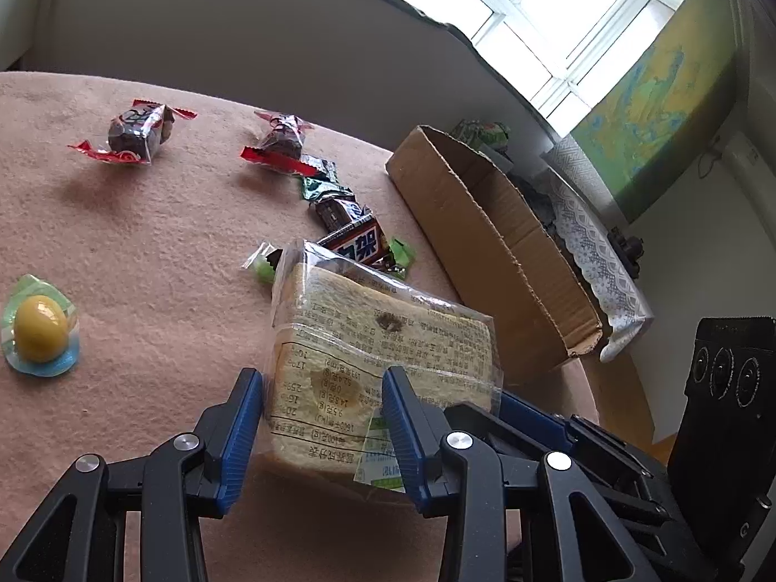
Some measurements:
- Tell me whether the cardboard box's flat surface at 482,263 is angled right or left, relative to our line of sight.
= Left.
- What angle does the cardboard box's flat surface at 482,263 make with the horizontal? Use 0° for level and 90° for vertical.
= 80°.
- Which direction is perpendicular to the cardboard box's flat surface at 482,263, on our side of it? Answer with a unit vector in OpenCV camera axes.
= [-0.79, 0.11, -0.61]
